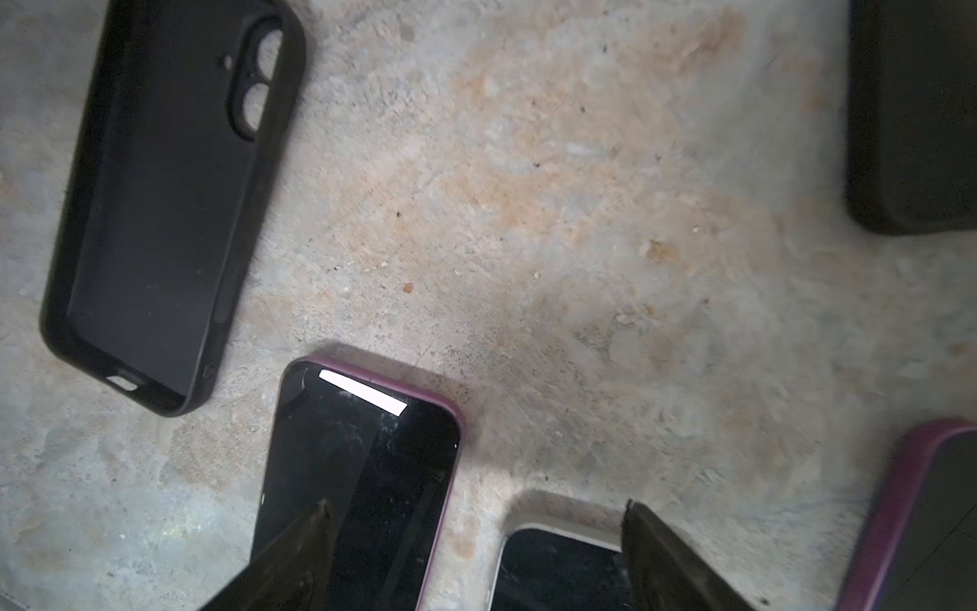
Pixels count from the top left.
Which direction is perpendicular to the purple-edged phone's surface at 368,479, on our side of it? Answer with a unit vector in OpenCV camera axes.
x=-0.11, y=0.10, z=-0.99
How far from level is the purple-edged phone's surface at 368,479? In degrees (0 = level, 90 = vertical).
4 degrees
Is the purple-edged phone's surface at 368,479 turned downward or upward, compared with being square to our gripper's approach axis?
up
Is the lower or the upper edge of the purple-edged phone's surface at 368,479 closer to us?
upper
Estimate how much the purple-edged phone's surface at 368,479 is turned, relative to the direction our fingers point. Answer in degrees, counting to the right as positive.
-10
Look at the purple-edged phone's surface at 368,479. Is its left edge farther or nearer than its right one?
farther
